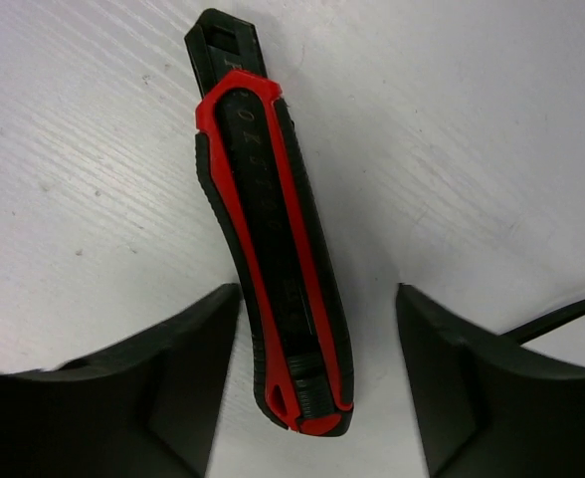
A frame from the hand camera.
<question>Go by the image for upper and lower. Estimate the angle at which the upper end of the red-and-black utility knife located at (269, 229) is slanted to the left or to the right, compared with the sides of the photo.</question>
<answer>14 degrees to the left</answer>
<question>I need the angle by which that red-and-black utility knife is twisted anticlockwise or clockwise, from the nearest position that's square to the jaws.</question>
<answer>12 degrees anticlockwise</answer>
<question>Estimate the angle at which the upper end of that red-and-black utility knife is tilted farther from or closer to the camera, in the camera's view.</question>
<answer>23 degrees closer to the camera</answer>
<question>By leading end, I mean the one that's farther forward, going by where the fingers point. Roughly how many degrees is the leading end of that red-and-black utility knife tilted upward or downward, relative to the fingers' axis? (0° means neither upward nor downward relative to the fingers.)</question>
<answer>62 degrees upward</answer>
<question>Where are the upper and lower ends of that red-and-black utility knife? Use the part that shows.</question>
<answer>(214, 8) and (323, 440)</answer>
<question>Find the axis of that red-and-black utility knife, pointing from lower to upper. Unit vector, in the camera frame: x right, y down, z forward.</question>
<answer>x=-0.21, y=-0.92, z=-0.33</answer>
